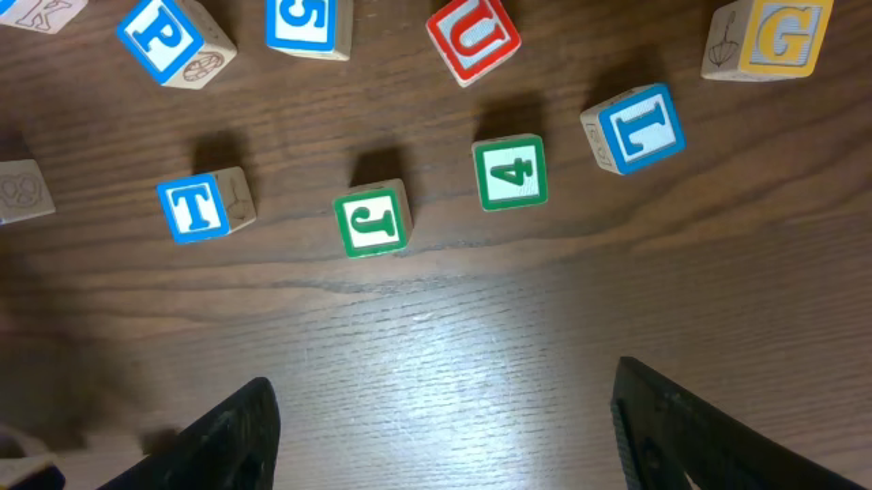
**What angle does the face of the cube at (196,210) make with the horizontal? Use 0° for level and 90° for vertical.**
1 degree

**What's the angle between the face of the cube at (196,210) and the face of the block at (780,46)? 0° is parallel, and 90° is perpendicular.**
1 degree

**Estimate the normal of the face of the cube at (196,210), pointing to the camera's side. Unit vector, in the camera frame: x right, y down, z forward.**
(-0.06, 0.27, -0.96)

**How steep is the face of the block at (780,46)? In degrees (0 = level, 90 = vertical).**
1 degree

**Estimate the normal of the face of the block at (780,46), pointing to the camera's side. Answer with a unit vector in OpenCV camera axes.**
(-0.04, 0.28, -0.96)

